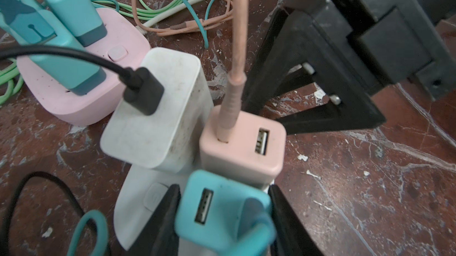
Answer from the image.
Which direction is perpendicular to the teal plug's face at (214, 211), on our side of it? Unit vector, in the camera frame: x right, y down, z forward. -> [0.01, -0.27, -0.96]
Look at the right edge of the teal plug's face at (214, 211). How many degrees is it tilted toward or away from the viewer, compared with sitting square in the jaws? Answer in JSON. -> {"direction": "none", "degrees": 0}
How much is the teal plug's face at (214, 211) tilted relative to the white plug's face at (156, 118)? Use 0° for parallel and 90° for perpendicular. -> 1 degree
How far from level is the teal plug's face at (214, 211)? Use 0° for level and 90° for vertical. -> 4 degrees
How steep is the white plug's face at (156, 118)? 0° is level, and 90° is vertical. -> 4 degrees
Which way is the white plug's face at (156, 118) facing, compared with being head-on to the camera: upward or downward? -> Up
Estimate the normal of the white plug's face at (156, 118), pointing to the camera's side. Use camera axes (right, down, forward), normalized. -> [0.01, -0.25, -0.97]
